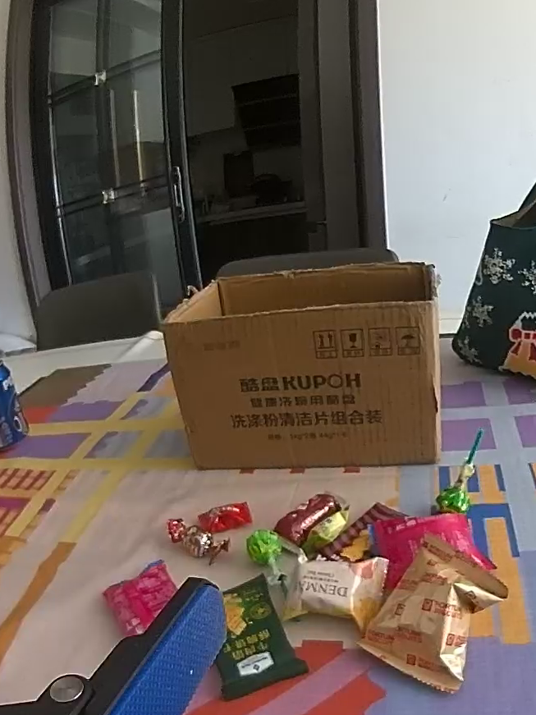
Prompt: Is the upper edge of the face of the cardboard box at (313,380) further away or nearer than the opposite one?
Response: nearer

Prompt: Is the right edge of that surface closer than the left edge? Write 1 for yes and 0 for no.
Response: 1

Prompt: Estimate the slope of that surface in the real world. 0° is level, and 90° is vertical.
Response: 88°

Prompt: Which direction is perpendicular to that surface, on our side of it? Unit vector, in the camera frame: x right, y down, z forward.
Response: [-0.27, 0.41, -0.87]

